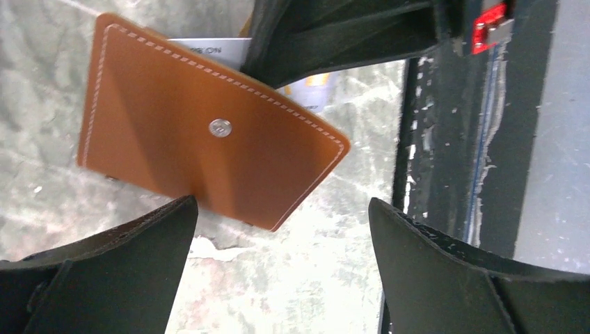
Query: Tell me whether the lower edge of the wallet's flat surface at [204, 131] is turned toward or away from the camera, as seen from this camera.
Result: away
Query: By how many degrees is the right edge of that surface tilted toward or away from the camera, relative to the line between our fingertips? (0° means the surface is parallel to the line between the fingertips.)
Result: 0°
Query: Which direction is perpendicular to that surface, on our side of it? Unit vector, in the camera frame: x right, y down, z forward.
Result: x=0.00, y=0.64, z=-0.76
